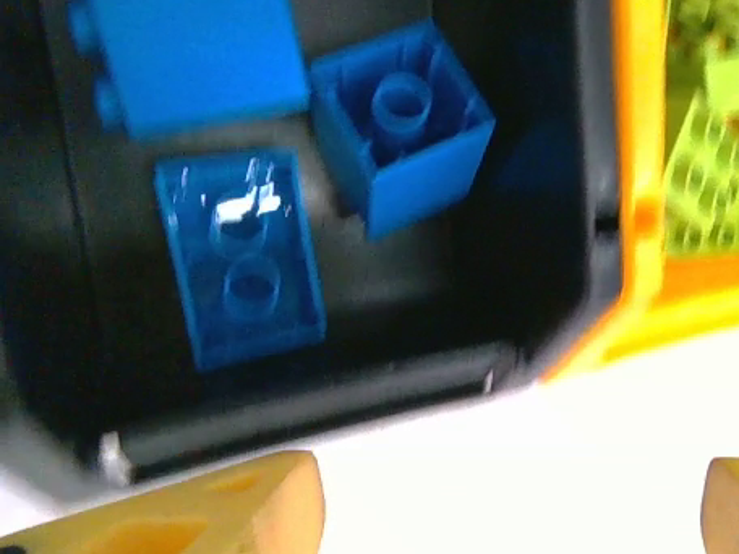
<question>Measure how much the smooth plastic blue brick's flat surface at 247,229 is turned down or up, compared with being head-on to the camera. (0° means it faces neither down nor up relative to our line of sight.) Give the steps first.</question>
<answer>Normal (right, down, forward): x=0.26, y=0.19, z=-0.95
Result: 7 degrees down</answer>
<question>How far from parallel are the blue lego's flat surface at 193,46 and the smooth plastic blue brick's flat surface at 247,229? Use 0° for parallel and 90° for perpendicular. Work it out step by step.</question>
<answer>Normal (right, down, forward): x=0.27, y=0.17, z=-0.95
Other normal: x=0.26, y=0.19, z=-0.95
Result: 1 degree</answer>
